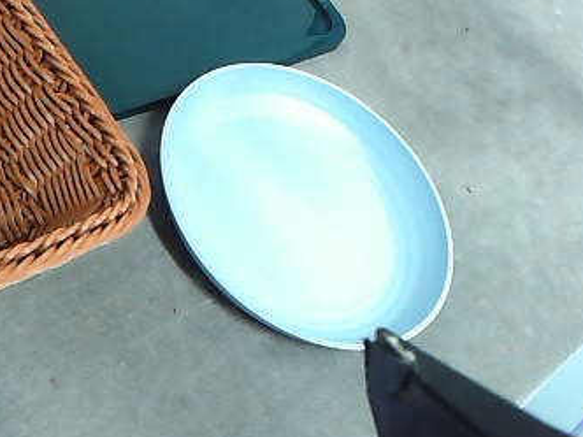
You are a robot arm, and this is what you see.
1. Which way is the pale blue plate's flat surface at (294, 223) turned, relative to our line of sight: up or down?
Up.
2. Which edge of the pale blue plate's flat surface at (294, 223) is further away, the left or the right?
Right.
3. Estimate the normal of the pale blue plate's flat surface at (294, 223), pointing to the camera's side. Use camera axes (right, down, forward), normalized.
(0.50, -0.50, -0.71)
